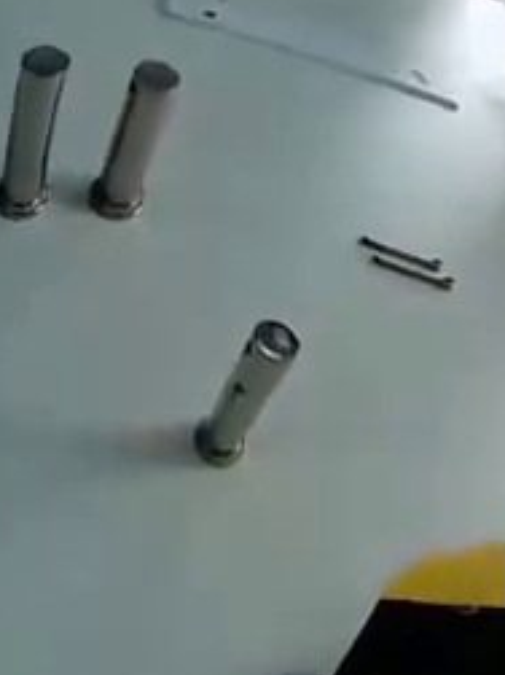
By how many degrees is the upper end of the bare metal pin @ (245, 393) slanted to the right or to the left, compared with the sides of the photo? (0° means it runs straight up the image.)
30 degrees right

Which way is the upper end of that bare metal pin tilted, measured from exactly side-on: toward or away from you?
Toward

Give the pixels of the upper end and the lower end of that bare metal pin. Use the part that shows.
(286, 324) and (207, 462)

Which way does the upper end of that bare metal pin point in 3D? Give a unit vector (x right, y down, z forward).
[0.34, -0.59, -0.73]

